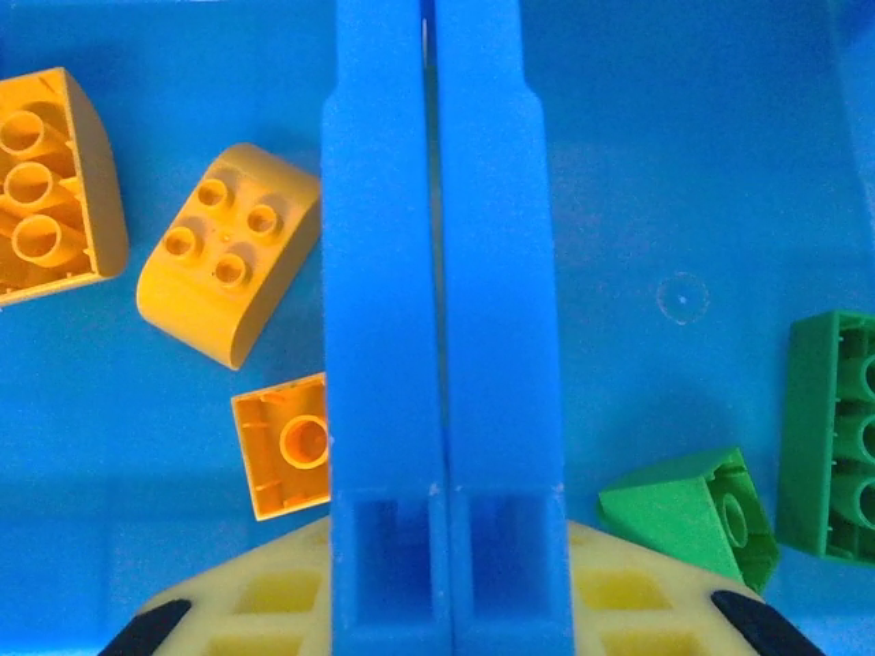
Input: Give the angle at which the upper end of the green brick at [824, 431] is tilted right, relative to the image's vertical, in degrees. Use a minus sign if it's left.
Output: 1
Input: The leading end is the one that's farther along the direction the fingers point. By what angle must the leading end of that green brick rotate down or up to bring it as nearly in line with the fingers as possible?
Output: Turn it 53° down.
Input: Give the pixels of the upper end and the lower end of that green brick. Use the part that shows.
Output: [825, 312] and [822, 556]
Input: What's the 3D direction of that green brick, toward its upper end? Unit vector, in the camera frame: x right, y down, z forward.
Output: [0.16, -0.96, 0.21]
